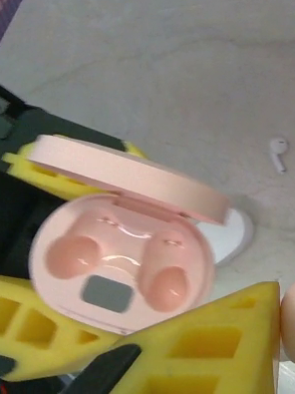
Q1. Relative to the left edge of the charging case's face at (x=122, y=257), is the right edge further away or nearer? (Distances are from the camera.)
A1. nearer

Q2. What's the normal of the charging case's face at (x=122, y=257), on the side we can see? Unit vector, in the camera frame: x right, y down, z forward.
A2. (-0.26, -0.17, -0.95)

